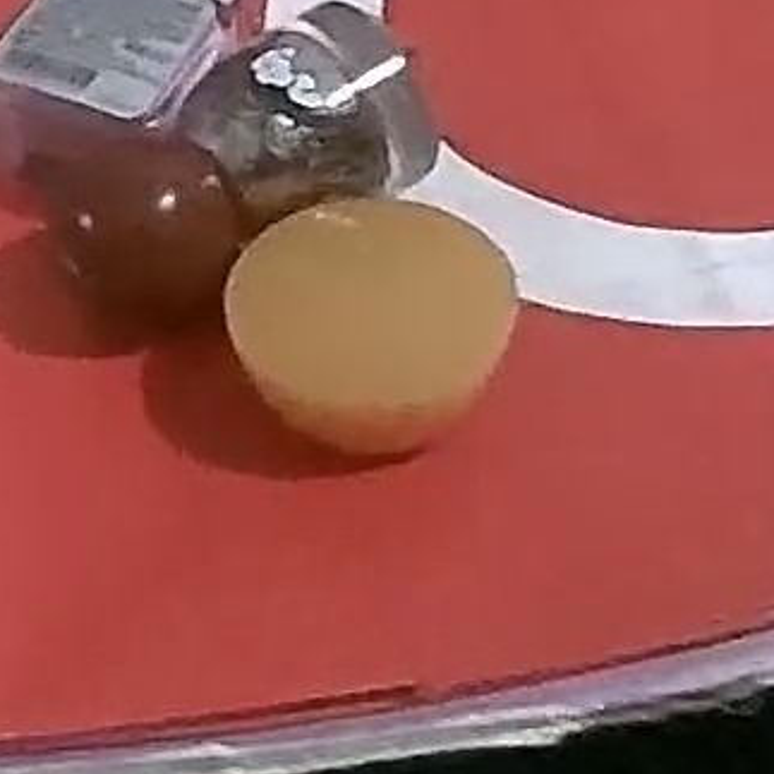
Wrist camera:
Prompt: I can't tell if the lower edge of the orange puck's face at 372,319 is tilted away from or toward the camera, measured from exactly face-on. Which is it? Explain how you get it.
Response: Normal (right, down, forward): [0.05, -0.57, -0.82]
Result: toward the camera

